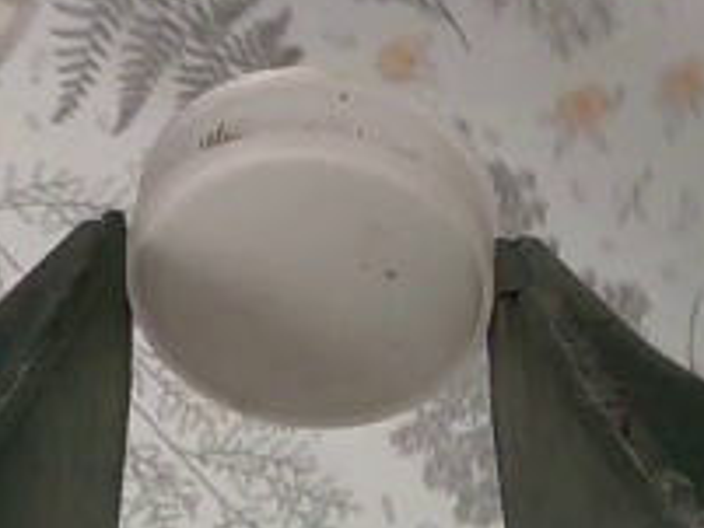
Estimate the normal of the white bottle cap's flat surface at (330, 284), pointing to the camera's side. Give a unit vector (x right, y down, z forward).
(-0.03, 0.53, -0.85)
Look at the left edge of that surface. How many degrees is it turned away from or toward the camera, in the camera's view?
away by 3°
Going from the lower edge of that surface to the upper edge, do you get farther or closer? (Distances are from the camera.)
closer
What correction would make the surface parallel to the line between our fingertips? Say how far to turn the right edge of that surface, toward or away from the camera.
turn it away from the camera by 2°
